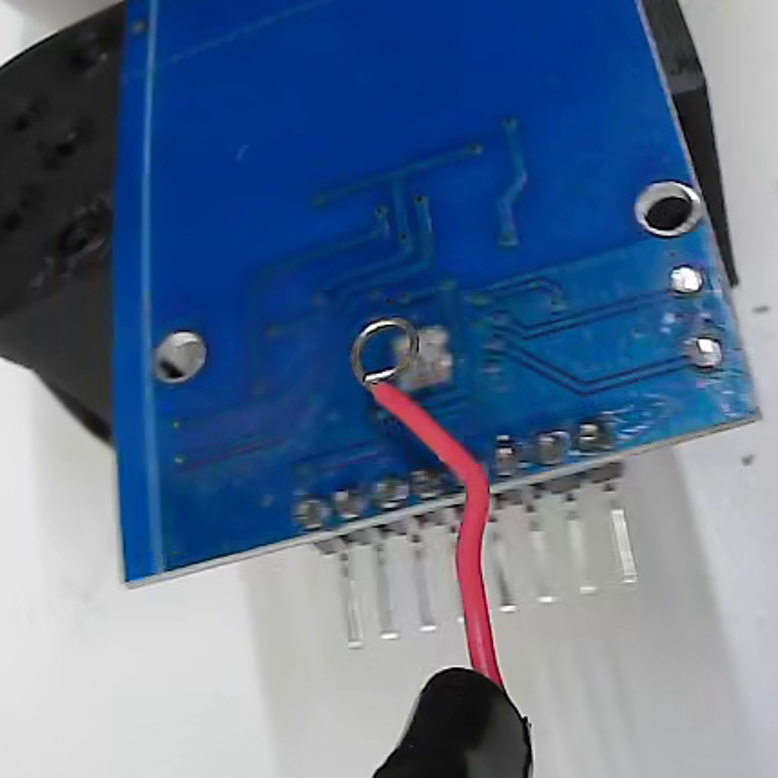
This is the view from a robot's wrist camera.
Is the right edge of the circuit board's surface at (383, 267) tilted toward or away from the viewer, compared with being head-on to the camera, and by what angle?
21° toward the viewer.
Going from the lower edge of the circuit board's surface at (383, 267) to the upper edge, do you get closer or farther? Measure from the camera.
Farther.
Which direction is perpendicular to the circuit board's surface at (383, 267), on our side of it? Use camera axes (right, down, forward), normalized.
(-0.32, -0.40, -0.86)
